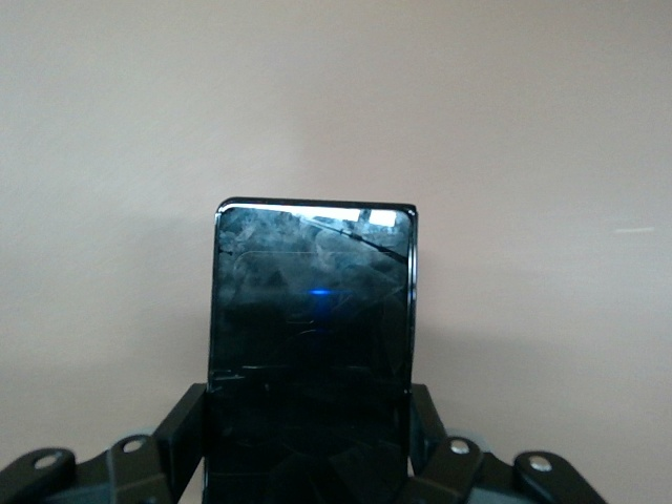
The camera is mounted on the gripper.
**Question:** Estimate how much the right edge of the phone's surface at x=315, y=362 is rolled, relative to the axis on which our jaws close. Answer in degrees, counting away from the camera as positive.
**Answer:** 3

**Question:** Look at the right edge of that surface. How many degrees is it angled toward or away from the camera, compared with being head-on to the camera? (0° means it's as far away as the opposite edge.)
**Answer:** 0°

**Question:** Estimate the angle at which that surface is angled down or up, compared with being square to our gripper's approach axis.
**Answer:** 9° up

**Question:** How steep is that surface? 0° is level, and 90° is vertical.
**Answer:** 4°

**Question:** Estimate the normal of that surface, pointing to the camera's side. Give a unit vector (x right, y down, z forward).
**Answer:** (0.04, -0.04, -1.00)

